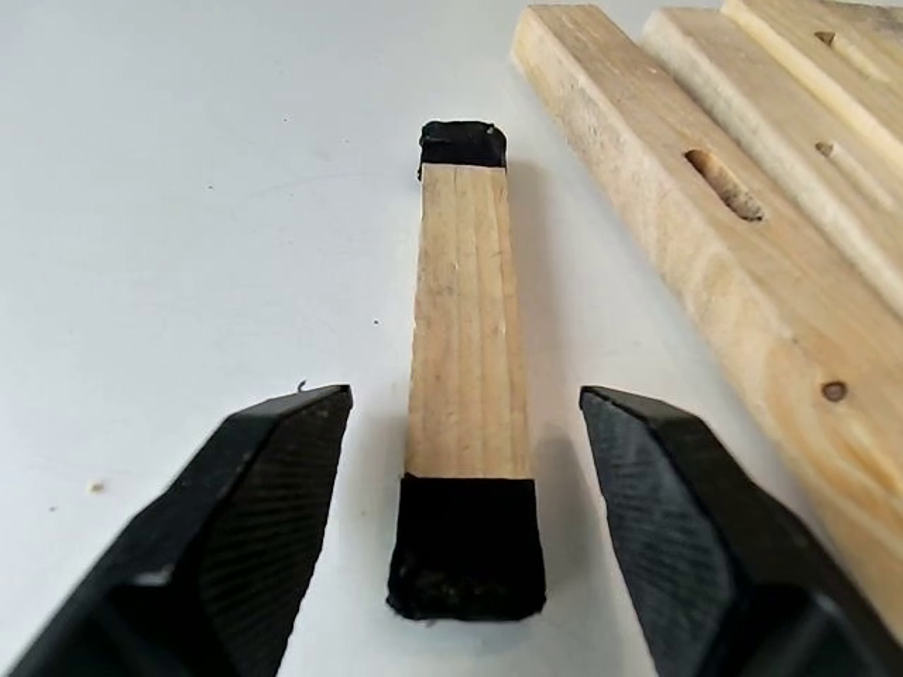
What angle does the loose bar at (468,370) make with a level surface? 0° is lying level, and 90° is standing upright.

1°

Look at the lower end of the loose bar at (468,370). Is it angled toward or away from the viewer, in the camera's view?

toward

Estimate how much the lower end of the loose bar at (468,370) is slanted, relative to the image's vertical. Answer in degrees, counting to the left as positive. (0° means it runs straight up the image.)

-1

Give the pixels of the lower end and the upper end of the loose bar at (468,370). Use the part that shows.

(473,619) and (463,121)

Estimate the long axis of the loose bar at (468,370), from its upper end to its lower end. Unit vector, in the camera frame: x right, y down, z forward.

x=0.00, y=0.83, z=-0.55

